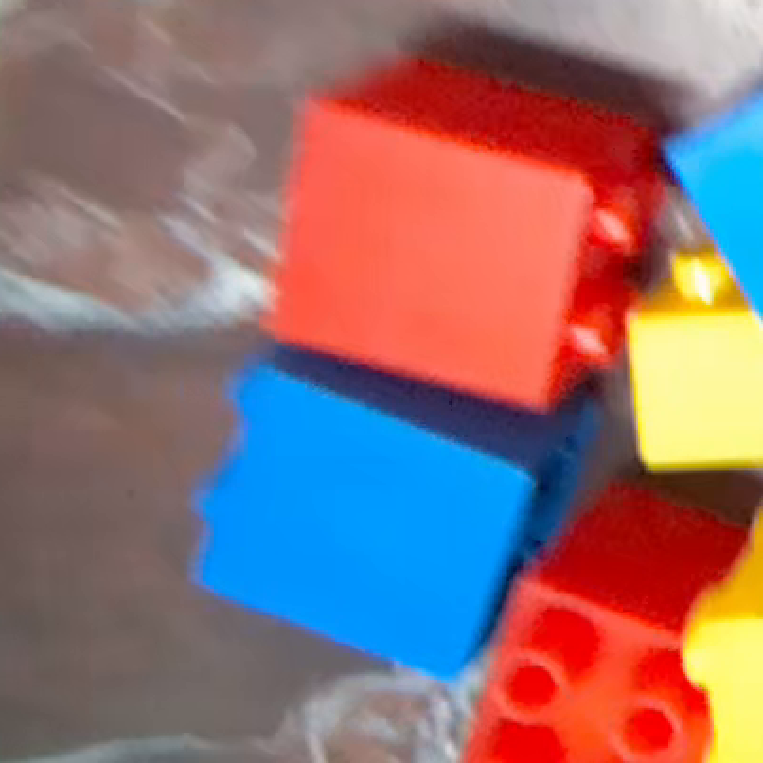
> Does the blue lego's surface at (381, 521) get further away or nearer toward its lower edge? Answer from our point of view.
further away
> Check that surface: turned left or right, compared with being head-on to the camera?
left
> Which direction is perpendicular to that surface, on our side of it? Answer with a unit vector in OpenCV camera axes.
x=-0.58, y=0.46, z=-0.67
